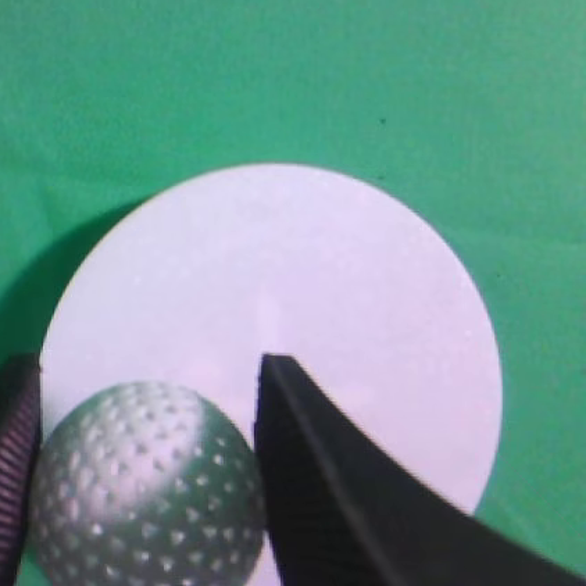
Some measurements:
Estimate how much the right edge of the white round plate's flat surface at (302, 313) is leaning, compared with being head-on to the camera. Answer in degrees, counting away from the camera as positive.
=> 14
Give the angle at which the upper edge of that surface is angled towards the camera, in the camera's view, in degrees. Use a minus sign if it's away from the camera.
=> 7
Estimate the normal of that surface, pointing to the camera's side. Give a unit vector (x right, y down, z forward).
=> x=0.22, y=0.10, z=-0.97
